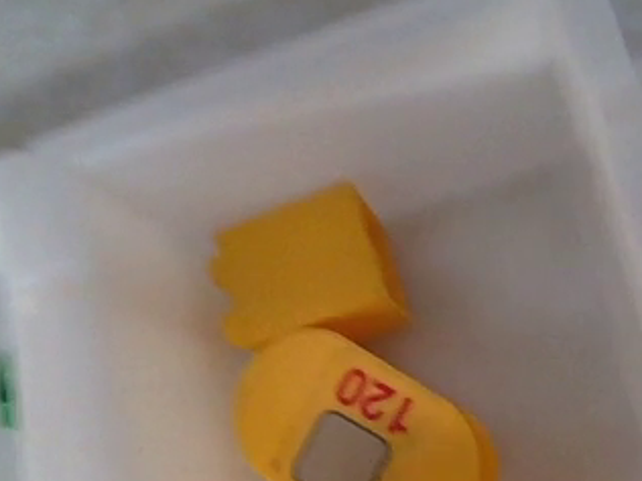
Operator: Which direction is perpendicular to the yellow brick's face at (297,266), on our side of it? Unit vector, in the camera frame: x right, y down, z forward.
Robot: x=-0.29, y=-0.27, z=-0.92
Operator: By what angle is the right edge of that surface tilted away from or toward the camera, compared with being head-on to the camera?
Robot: Toward by 19°
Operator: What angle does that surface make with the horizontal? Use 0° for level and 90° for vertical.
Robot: 2°
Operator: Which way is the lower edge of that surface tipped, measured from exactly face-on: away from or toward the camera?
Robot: Toward
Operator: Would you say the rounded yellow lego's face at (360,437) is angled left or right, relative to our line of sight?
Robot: Left
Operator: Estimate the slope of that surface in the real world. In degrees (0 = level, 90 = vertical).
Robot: 1°
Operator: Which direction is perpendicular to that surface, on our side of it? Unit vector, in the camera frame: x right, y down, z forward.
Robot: x=-0.31, y=-0.29, z=-0.90
